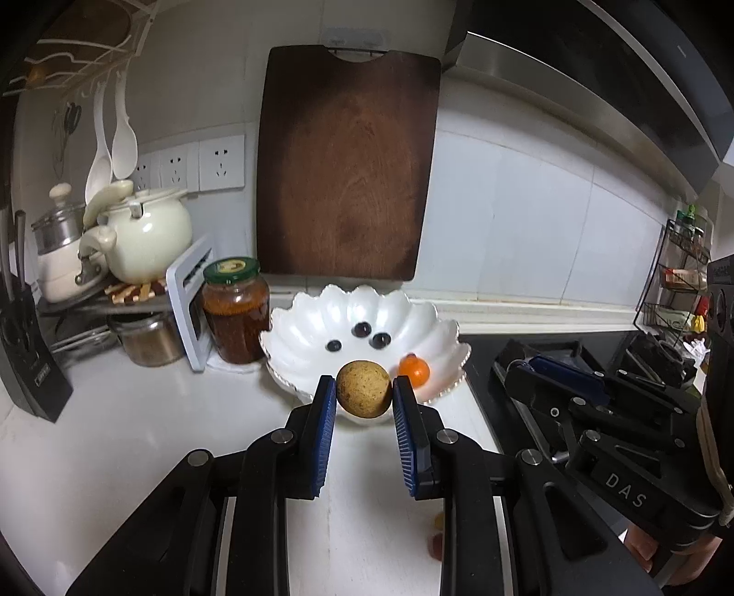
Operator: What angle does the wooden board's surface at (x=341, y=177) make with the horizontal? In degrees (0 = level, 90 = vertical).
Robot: 89°
